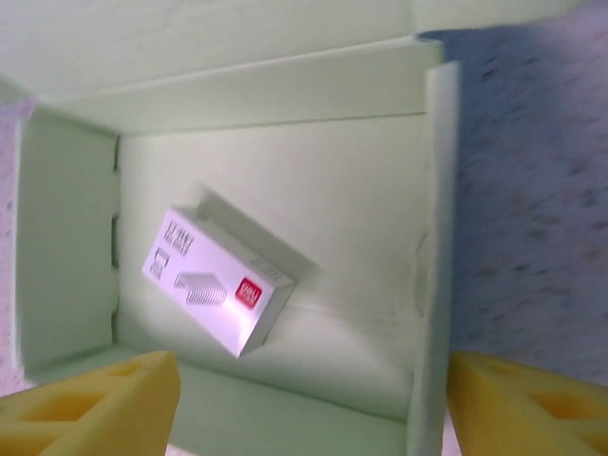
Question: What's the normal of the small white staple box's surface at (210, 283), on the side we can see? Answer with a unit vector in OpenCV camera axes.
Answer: [-0.41, -0.01, -0.91]

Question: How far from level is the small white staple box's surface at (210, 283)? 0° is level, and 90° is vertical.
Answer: 1°

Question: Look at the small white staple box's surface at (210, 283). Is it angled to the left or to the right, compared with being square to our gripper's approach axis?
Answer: To the left

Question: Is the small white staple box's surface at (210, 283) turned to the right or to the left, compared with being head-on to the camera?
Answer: To the left

